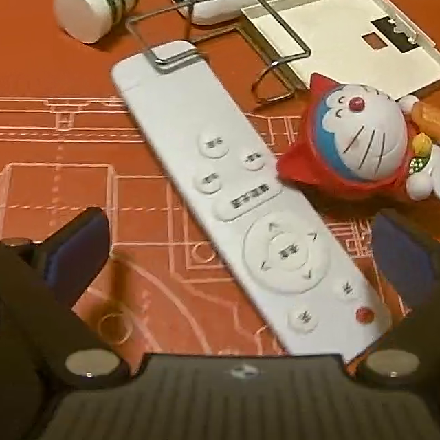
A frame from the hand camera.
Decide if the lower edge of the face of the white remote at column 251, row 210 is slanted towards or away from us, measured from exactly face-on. towards us
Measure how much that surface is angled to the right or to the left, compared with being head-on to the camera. 9 degrees to the right
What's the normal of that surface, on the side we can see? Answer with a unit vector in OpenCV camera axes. [0.09, -0.35, -0.93]
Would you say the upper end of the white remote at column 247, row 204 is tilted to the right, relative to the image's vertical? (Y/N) N
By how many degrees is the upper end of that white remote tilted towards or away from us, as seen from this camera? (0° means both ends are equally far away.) 18 degrees away from us
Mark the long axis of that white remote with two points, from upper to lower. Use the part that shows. column 147, row 44 and column 351, row 360
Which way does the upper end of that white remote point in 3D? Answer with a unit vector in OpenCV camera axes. [-0.50, -0.82, 0.27]
